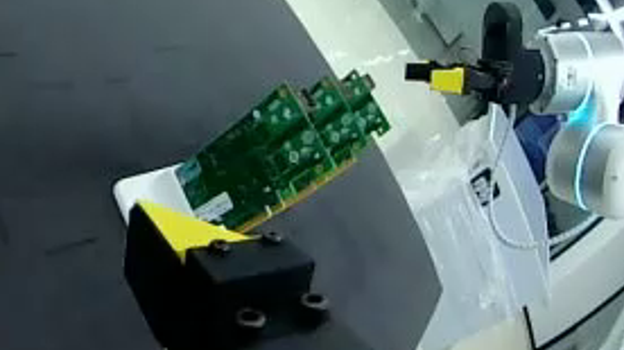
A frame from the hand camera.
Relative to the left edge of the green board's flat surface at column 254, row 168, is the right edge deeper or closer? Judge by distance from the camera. Closer.
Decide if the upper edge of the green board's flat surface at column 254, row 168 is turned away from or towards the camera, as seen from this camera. Towards.
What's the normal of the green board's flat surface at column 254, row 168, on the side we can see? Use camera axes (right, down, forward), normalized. (-0.37, 0.22, -0.90)
